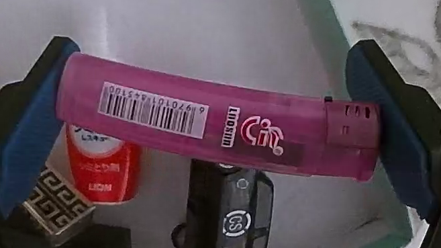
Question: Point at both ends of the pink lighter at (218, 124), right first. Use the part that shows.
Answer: (382, 145) and (57, 83)

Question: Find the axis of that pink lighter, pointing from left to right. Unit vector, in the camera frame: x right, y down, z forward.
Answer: [0.98, 0.20, -0.04]

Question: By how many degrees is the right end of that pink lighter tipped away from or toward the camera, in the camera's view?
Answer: Toward the camera by 3 degrees.

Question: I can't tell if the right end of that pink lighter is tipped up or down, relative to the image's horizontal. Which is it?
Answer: Down.

